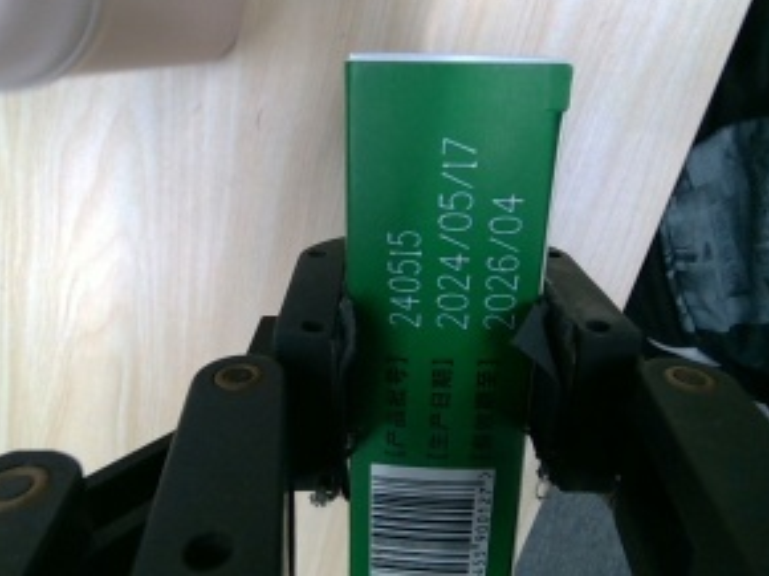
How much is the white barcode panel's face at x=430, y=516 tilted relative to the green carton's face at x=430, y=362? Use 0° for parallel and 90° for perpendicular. 1 deg
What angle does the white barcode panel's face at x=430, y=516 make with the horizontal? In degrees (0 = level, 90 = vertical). 5 deg
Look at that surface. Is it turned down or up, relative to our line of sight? Down
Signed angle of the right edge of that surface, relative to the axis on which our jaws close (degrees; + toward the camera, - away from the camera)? 2
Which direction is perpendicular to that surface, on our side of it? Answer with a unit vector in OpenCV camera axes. x=-0.03, y=0.30, z=-0.95
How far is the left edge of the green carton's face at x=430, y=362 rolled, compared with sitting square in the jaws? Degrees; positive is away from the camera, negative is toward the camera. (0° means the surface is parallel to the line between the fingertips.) 2
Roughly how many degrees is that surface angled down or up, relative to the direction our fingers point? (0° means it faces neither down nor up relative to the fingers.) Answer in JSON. {"direction": "up", "degrees": 4}
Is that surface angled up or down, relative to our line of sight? Down
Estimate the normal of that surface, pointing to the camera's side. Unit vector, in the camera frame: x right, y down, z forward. x=-0.02, y=0.31, z=-0.95
